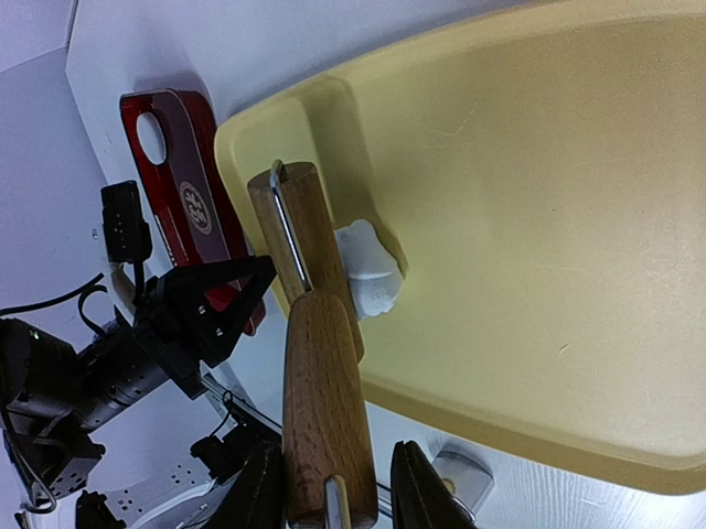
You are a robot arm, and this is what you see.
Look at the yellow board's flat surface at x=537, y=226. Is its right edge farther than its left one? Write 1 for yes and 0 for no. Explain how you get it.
Normal (right, down, forward): (-0.63, 0.50, -0.59)
Result: 0
